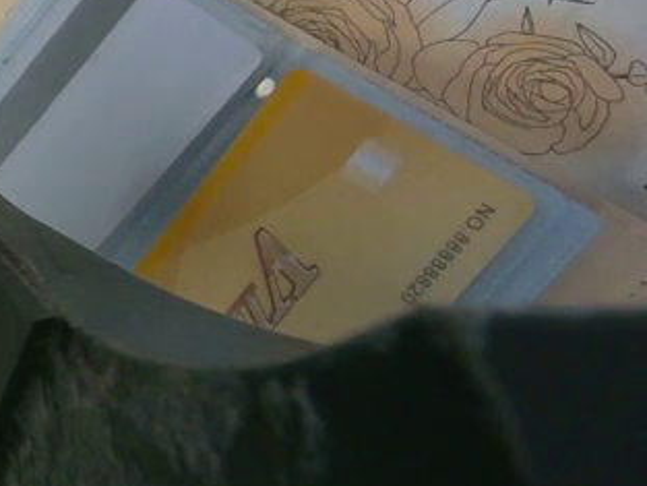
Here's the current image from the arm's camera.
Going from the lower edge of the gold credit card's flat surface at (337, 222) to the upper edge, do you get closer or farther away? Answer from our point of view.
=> farther away
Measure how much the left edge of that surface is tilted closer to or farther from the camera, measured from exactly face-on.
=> farther by 15°
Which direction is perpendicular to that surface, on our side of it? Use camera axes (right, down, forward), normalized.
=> x=-0.26, y=-0.12, z=-0.96
